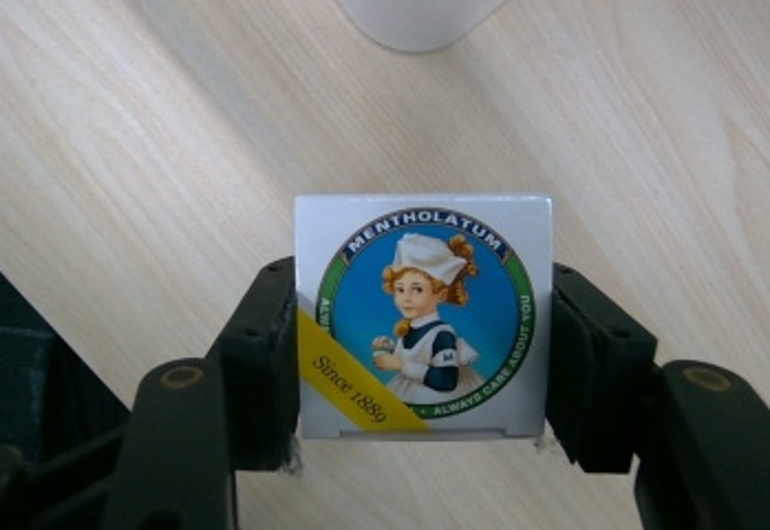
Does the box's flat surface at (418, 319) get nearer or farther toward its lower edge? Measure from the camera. farther
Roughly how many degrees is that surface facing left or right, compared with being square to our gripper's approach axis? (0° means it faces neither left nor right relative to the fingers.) 1° left
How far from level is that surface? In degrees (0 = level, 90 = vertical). 4°
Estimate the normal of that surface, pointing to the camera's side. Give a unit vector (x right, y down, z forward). [0.01, 0.08, -1.00]
